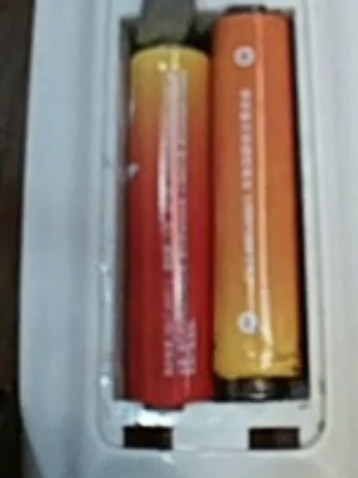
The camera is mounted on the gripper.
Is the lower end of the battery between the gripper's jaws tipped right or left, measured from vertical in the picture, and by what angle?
0°
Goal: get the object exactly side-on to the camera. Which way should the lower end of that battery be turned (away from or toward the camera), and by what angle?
turn it away from the camera by 8°
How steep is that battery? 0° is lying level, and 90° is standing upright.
4°
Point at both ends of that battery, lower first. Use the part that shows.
<168, 408> and <170, 47>
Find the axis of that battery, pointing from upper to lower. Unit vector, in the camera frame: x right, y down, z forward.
x=-0.01, y=0.99, z=-0.11
